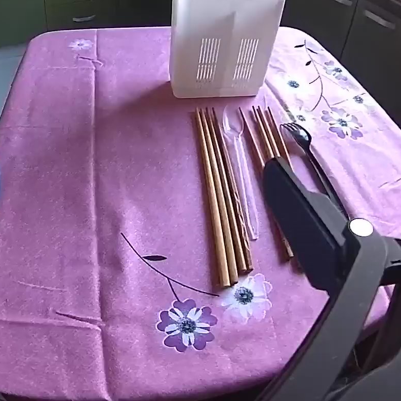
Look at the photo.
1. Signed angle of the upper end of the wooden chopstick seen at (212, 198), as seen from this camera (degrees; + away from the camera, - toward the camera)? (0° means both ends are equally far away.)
37
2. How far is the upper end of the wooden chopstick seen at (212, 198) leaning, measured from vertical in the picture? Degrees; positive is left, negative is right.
9
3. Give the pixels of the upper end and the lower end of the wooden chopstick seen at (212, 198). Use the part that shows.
(197, 109) and (224, 287)
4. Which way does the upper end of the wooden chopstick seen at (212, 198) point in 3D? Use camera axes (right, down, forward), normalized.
[-0.11, -0.83, 0.55]
